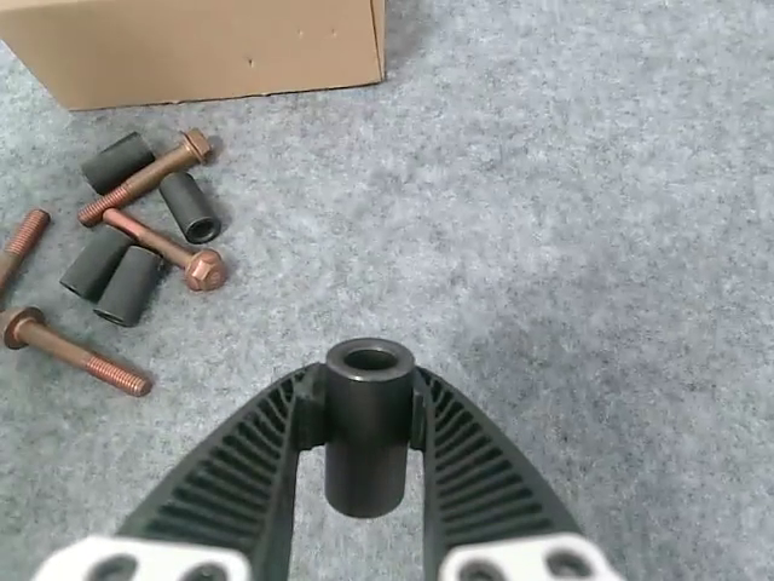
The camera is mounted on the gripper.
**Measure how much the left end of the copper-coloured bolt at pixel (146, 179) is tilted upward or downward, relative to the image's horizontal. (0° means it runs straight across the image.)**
32 deg downward

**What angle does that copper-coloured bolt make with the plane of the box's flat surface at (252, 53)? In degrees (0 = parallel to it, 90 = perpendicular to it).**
29 deg

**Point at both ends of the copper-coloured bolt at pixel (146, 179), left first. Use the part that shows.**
(80, 221) and (208, 140)

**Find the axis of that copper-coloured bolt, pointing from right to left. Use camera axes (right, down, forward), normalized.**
(-0.81, 0.57, -0.12)

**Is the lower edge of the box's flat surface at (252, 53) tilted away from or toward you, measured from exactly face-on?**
away from me

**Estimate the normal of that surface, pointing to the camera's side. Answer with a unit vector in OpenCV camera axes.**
(0.11, 0.92, -0.38)

